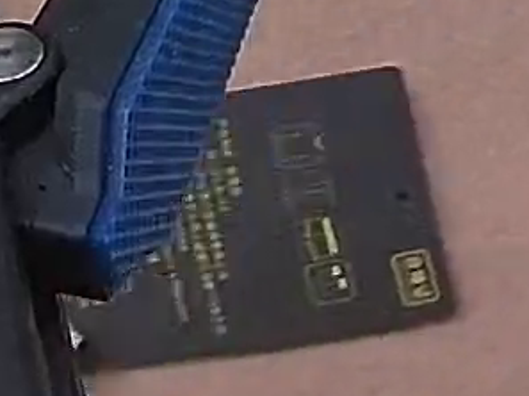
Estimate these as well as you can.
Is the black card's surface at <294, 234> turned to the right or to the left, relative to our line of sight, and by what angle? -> To the right by 3°
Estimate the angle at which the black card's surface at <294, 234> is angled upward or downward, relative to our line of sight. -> Downward by 7°
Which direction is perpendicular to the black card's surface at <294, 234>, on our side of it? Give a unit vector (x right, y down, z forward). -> (0.02, 0.09, -1.00)
